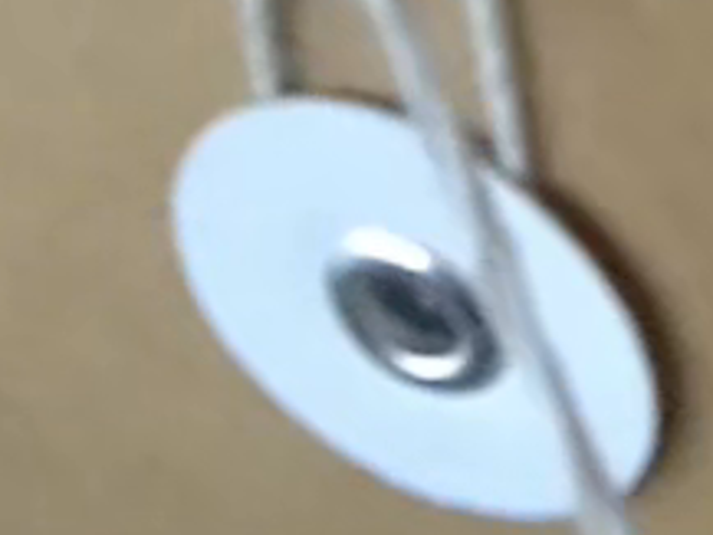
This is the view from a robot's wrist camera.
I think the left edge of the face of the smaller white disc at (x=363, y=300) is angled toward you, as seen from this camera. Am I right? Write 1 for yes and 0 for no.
0
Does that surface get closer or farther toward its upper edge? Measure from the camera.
Closer.
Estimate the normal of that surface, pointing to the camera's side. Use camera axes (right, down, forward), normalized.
[-0.46, 0.72, -0.53]
